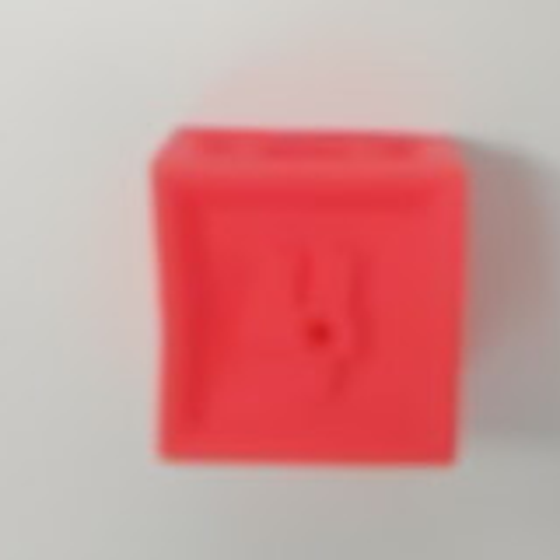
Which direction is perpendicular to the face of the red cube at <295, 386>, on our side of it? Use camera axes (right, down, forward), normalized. (0.02, 0.11, -0.99)
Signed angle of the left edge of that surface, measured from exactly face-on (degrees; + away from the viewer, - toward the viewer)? -2
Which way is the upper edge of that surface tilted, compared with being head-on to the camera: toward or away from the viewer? Toward
